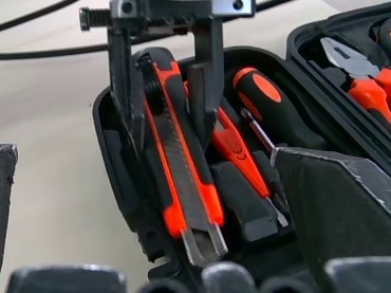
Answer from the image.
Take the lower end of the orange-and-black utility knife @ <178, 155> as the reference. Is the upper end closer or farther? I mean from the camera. Farther
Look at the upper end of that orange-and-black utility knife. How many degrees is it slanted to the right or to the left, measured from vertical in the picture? 14 deg to the left
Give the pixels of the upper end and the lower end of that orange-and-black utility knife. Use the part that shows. <151, 47> and <206, 265>
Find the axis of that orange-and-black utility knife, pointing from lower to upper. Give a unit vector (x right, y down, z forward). [-0.22, -0.80, 0.56]
